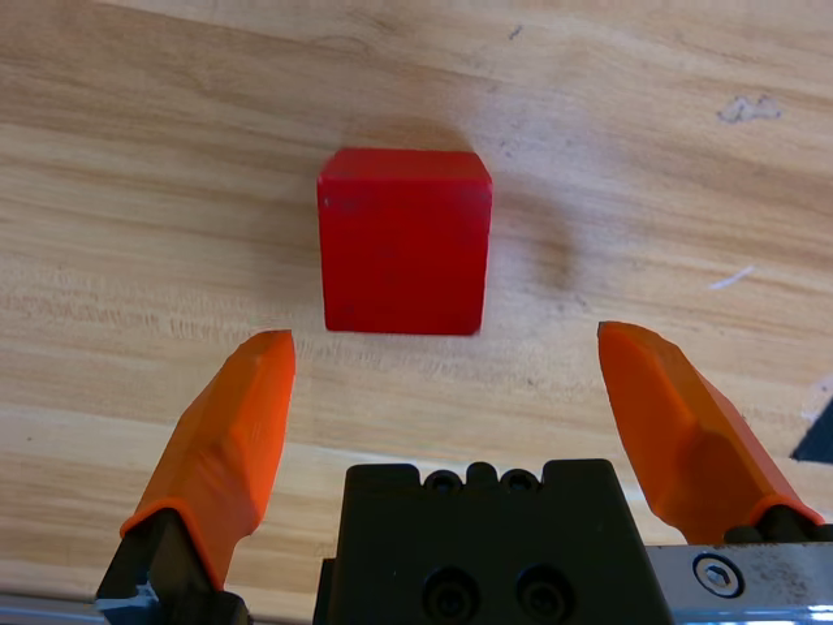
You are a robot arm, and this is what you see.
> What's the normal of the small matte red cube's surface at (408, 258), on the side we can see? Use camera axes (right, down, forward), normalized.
(0.00, 0.46, -0.89)
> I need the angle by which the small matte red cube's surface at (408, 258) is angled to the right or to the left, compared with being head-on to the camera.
1 degree to the left.
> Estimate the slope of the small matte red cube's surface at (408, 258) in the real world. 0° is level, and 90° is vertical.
1 degree.
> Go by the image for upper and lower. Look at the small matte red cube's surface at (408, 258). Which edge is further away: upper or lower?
The lower edge.
